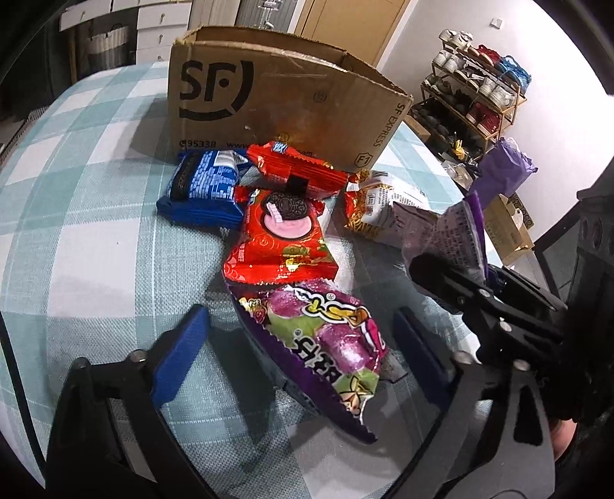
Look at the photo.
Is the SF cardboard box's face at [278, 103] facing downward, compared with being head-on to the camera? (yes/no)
Yes

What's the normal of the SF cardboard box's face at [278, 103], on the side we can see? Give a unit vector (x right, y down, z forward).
x=0.20, y=0.86, z=-0.48

